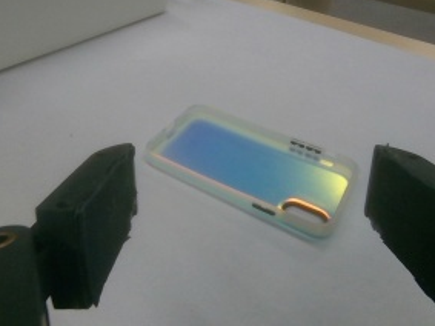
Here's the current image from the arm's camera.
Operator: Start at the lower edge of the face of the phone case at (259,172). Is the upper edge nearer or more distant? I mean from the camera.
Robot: More distant
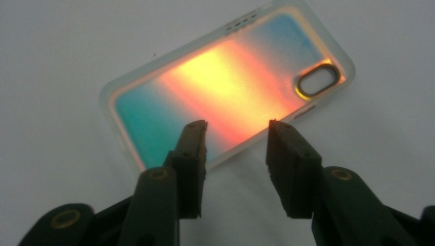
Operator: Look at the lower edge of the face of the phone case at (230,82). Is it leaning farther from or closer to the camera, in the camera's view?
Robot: Closer
